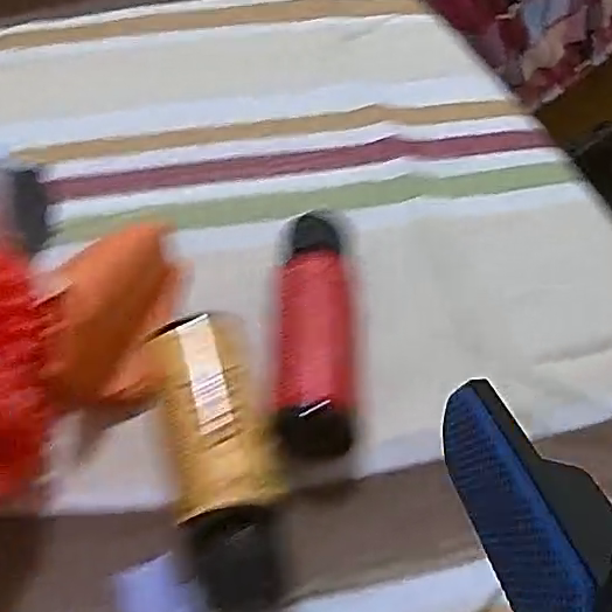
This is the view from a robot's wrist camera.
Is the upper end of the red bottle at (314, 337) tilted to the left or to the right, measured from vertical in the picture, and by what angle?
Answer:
to the right by 3 deg
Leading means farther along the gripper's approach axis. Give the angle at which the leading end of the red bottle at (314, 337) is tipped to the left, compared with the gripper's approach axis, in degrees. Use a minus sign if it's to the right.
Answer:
-9
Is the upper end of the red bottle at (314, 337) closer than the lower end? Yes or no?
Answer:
no
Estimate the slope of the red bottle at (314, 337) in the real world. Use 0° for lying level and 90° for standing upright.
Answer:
2 deg
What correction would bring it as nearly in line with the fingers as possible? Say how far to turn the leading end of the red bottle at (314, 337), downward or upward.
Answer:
turn it downward by 28 deg
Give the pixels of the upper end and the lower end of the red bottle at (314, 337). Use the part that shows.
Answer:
(318, 214) and (307, 459)
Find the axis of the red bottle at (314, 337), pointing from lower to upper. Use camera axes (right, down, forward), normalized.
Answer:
x=0.04, y=-0.77, z=0.64
